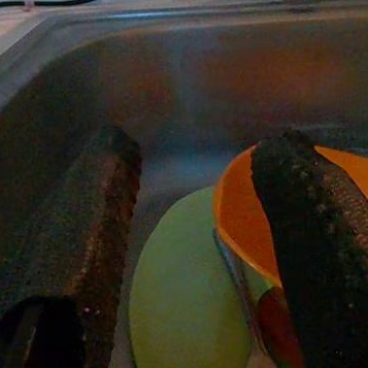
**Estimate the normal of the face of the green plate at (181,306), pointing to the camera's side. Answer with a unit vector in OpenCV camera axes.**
x=-0.02, y=-0.79, z=-0.61

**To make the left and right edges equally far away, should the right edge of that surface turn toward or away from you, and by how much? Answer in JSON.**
{"turn": "away", "degrees": 1}

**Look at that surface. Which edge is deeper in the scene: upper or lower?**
the upper edge

